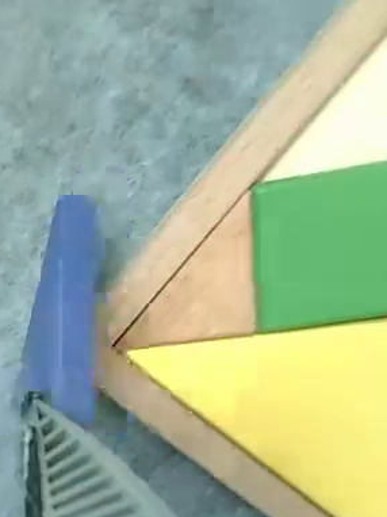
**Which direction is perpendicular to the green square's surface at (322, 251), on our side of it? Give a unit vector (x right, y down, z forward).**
(0.16, 0.19, -0.97)

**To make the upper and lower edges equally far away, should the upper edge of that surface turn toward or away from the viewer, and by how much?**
turn it away from the viewer by 11°

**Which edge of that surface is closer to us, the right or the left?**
left

